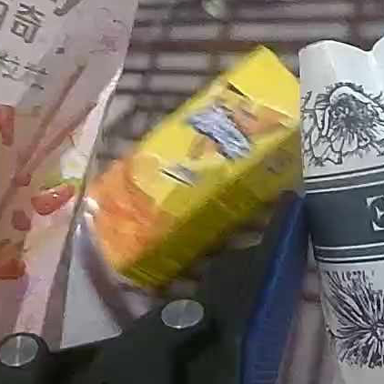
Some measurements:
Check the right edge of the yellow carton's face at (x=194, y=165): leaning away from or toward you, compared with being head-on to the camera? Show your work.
Normal (right, down, forward): x=-0.46, y=-0.39, z=-0.80
Result: toward

